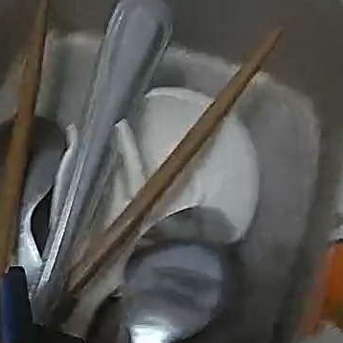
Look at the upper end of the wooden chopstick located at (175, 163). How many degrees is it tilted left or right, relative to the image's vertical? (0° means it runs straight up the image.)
right by 39 degrees
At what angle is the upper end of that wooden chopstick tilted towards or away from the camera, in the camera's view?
away by 11 degrees
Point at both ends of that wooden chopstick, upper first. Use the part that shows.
(279, 27) and (64, 294)
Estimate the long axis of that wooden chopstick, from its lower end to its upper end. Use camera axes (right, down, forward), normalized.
(0.63, -0.76, 0.16)
